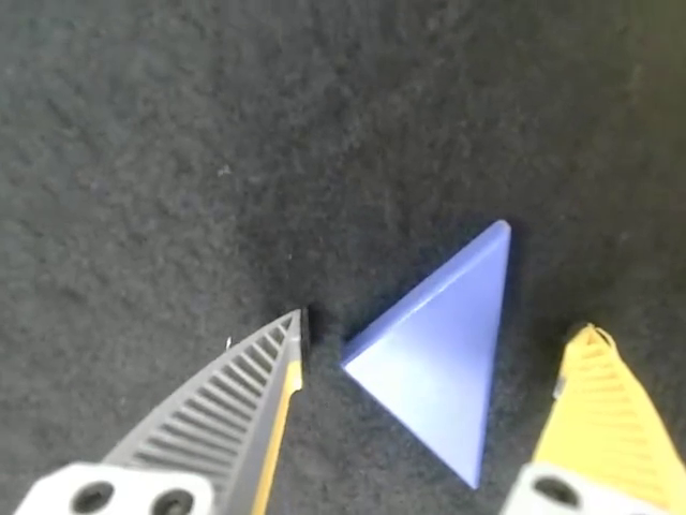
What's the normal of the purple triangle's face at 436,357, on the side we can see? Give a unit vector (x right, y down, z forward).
(-0.03, 0.34, -0.94)
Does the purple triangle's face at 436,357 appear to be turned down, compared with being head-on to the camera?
yes
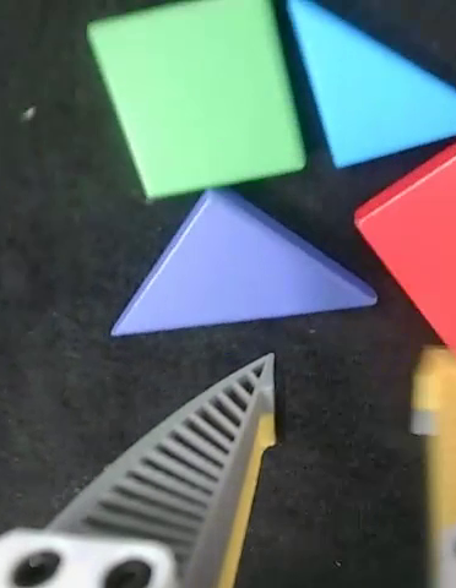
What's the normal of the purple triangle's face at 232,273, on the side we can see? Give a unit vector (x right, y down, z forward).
(-0.11, 0.46, -0.88)
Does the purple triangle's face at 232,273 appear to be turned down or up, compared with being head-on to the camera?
down
